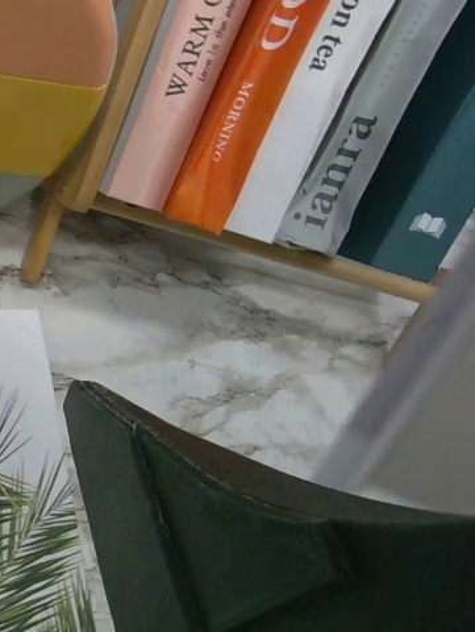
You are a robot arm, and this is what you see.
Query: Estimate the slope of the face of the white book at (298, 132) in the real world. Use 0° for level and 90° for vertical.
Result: 43°.
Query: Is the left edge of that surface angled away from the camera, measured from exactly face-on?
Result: No.
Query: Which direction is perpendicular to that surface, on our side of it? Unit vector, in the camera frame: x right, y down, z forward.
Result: [0.48, 0.33, -0.81]
